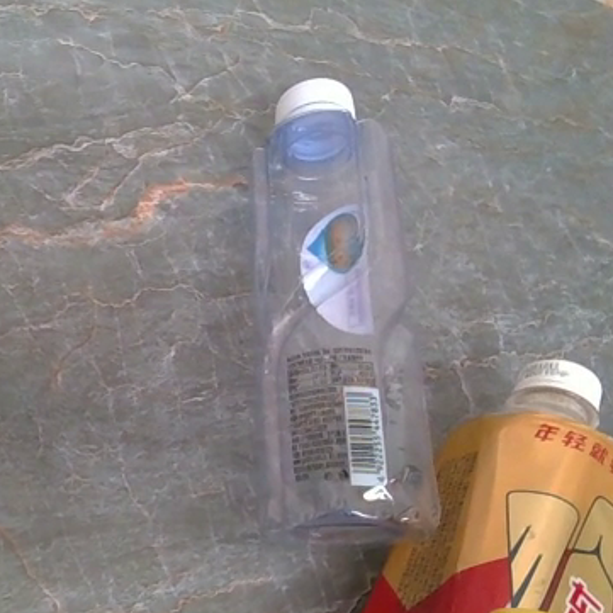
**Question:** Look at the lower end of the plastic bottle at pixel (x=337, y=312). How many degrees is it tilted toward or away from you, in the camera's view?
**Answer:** 35 degrees toward me

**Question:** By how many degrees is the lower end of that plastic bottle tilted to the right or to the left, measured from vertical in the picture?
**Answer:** 5 degrees to the right

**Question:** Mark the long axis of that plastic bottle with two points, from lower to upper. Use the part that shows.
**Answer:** (x=355, y=534) and (x=316, y=78)

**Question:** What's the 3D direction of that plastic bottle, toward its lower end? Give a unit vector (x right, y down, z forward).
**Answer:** x=0.06, y=0.84, z=-0.54

